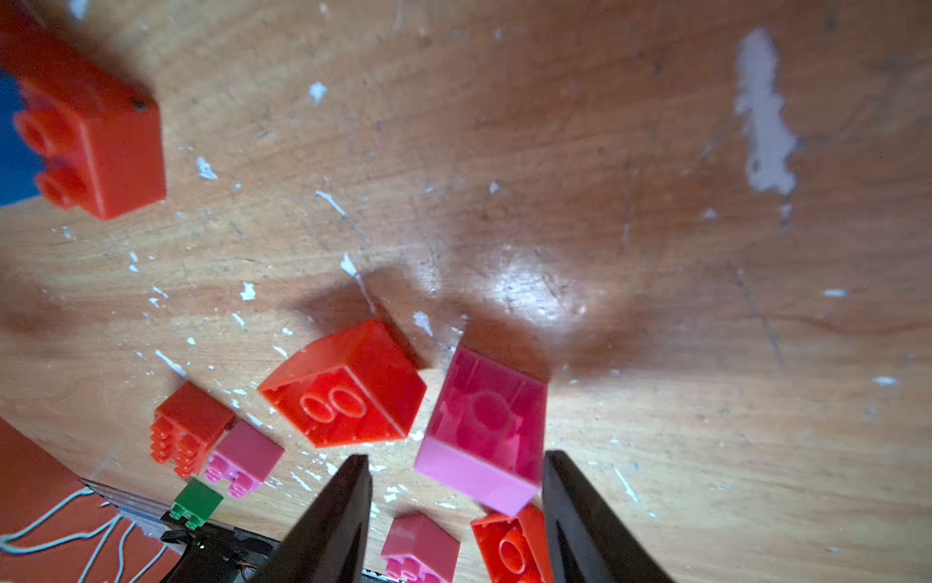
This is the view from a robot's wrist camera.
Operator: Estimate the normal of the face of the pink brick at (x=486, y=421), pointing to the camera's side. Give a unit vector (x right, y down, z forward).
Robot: x=0.23, y=-0.76, z=-0.61
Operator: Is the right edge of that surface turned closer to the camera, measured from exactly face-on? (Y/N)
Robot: N
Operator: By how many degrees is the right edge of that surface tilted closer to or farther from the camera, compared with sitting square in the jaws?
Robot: 12 degrees farther from the camera
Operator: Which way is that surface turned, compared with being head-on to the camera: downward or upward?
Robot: Upward
